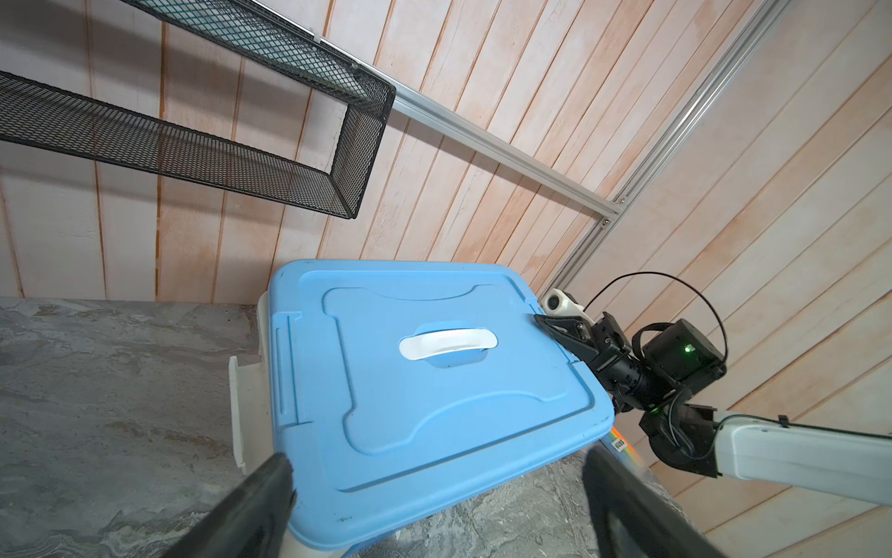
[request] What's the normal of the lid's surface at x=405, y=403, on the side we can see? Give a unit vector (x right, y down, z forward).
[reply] x=0.34, y=-0.73, z=-0.59
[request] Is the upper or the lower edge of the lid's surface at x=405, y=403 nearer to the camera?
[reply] Lower
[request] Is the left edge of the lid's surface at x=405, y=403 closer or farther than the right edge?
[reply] Closer
